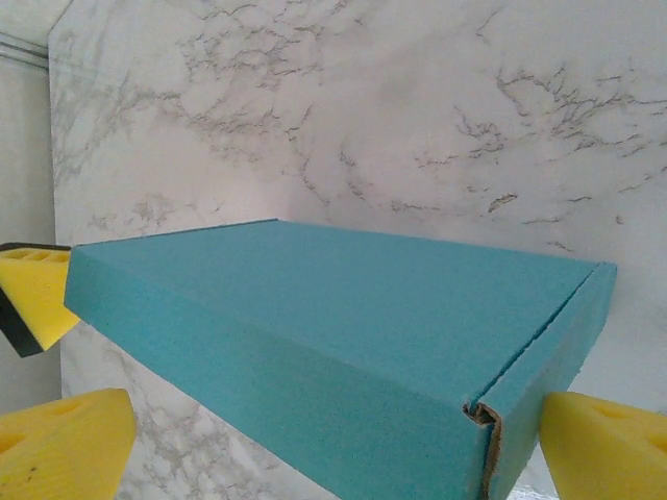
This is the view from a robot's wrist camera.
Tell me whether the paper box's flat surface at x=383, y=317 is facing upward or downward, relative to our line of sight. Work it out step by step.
Normal (right, down, forward): x=0.01, y=-0.97, z=-0.23
Result: up
